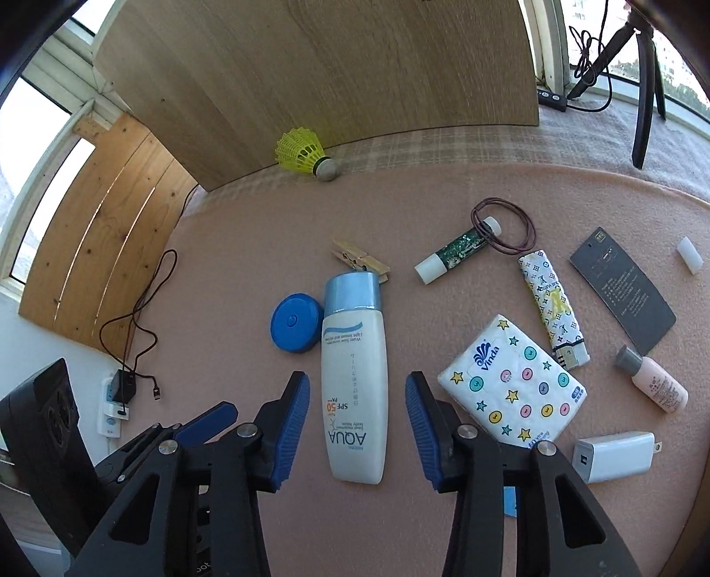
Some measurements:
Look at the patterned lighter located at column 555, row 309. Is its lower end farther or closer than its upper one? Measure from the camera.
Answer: closer
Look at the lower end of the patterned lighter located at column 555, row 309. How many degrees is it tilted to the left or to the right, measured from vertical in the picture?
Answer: to the right by 21 degrees
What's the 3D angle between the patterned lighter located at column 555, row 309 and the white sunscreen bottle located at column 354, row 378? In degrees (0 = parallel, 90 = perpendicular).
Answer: 9 degrees
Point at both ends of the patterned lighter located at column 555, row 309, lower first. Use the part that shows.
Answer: column 574, row 368 and column 529, row 252
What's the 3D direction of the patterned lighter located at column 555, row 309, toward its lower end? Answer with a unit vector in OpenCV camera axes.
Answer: (0.14, 0.87, -0.48)
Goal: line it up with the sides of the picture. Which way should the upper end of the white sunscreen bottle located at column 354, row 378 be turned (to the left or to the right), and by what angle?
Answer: turn it to the right by 2 degrees
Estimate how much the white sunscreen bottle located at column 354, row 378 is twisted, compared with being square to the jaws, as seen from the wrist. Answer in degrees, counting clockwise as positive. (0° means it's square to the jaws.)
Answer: -3
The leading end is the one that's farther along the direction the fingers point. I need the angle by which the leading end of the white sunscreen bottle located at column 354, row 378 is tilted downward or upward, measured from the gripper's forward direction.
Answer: upward by 56 degrees
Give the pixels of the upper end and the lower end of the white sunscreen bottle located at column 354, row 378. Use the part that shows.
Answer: column 350, row 270 and column 358, row 485
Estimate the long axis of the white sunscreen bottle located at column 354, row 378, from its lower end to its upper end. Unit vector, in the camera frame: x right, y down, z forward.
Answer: (-0.04, -0.92, 0.39)
